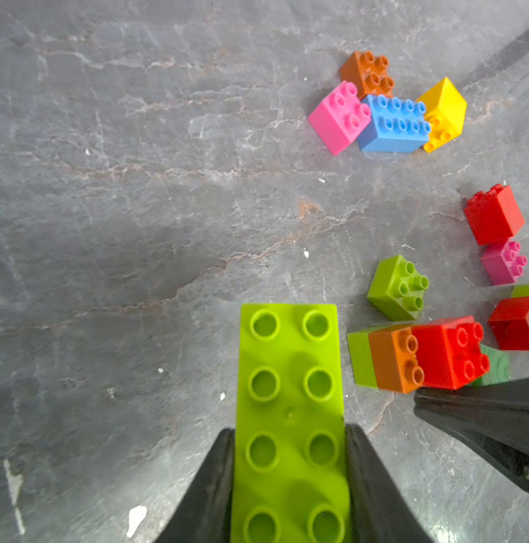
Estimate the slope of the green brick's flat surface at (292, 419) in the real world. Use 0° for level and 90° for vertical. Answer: 26°
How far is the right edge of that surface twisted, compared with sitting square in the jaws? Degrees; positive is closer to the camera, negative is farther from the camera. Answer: -6
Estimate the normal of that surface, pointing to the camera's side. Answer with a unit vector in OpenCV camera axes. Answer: x=0.04, y=-0.39, z=-0.92
